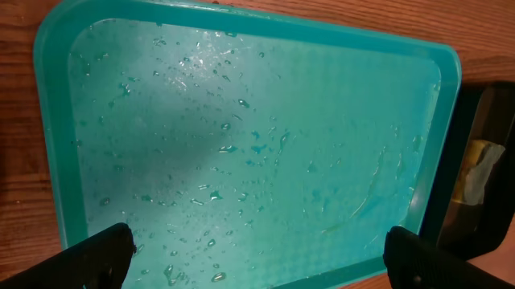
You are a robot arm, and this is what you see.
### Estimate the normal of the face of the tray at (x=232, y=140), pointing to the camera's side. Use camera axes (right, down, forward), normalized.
x=0.39, y=0.27, z=-0.88

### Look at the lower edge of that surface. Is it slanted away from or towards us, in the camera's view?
away

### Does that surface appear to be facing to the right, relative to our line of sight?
yep

